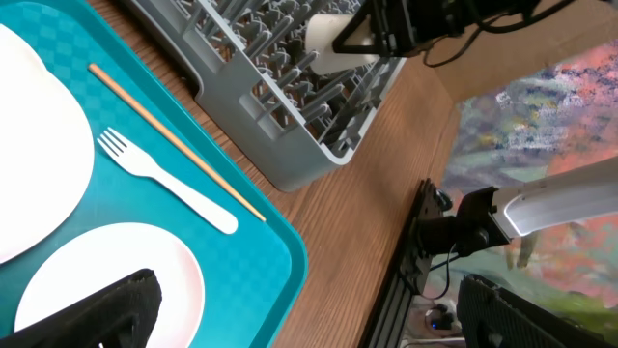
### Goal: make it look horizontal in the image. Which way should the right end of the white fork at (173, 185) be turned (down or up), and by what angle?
turn it up by 34°

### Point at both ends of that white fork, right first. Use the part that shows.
(237, 228) and (100, 135)

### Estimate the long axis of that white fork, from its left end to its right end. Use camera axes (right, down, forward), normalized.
x=0.70, y=0.60, z=0.39

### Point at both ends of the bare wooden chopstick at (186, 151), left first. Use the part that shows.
(90, 65) and (265, 220)

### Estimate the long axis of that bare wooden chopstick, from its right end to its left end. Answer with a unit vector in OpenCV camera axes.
x=-0.66, y=-0.67, z=-0.34

